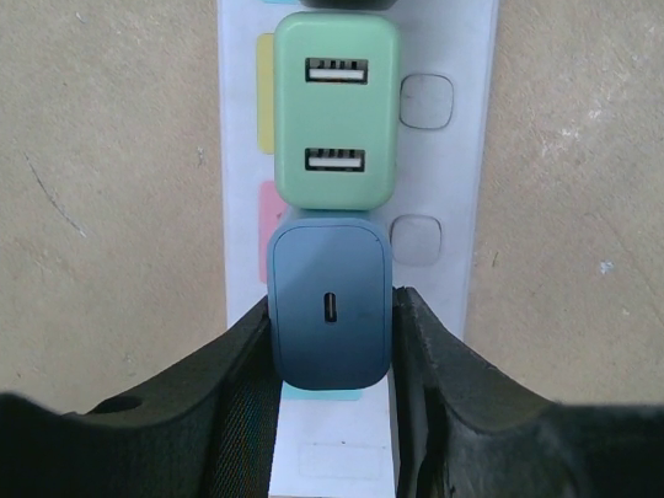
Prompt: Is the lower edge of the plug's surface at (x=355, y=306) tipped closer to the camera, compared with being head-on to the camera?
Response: No.

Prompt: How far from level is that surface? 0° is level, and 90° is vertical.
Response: 5°.

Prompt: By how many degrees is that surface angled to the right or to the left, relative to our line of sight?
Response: 0°.

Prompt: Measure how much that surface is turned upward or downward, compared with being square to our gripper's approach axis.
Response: Up by 36°.

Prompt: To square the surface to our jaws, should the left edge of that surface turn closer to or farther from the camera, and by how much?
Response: Turn it farther from the camera by 1°.

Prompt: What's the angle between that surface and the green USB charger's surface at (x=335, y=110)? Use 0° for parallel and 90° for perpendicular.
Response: 6°.

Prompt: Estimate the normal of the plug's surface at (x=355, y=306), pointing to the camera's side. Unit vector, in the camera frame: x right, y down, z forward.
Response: [-0.05, 0.29, -0.96]

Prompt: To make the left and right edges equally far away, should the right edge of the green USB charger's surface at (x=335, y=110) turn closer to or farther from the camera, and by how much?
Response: Turn it closer to the camera by 3°.

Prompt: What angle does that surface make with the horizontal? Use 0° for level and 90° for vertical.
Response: 9°.

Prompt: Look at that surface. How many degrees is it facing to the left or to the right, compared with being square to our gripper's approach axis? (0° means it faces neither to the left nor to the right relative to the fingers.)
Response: Right by 9°.

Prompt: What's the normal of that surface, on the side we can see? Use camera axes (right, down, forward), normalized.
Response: [0.06, 0.28, -0.96]

